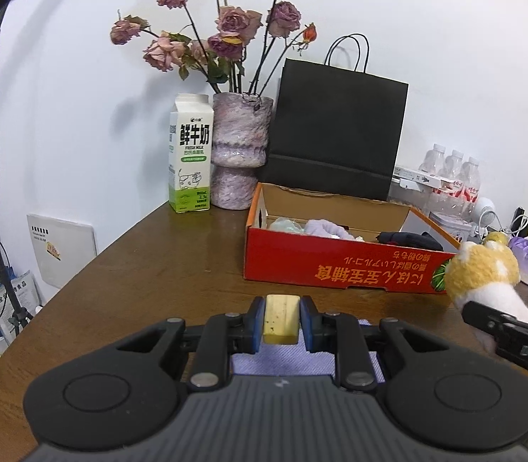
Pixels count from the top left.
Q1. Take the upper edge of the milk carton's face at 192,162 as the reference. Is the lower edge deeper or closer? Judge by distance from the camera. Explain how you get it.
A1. Normal (right, down, forward): x=0.51, y=0.38, z=-0.77
Result: deeper

